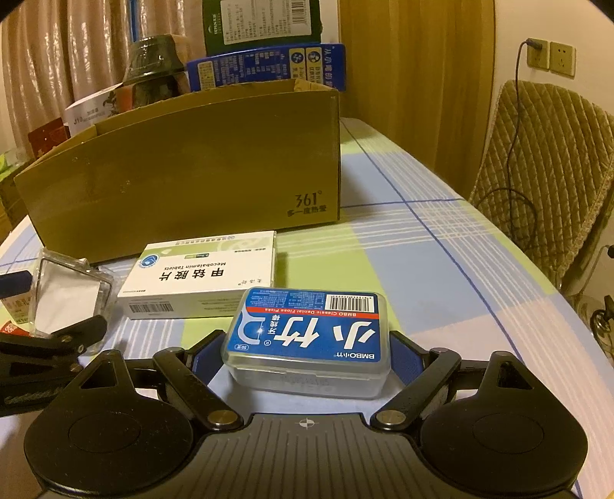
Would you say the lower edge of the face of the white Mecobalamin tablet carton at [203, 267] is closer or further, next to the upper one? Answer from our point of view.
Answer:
Closer.
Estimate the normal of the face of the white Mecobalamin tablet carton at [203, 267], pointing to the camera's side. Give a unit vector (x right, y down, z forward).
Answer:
(-0.05, -0.80, -0.59)
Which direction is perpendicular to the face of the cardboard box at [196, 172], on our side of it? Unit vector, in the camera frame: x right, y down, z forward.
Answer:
(0.19, 0.60, -0.78)
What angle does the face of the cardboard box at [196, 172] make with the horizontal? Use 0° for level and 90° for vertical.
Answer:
89 degrees.
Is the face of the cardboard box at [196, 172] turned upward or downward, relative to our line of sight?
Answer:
Down.
